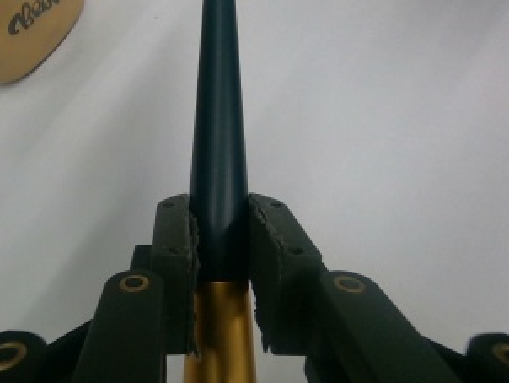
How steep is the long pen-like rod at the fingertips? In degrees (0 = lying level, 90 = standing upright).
0 degrees
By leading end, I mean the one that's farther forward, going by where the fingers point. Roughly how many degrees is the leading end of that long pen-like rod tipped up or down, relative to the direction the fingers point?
61 degrees up
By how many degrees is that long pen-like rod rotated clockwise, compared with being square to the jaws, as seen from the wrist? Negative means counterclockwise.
1
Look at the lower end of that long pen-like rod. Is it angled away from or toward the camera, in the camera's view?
toward the camera
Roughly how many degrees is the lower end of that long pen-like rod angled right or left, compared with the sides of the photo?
0 degrees
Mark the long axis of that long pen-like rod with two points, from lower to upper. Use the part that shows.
(218,281) and (220,0)
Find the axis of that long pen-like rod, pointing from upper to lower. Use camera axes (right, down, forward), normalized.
x=0.02, y=0.97, z=-0.23
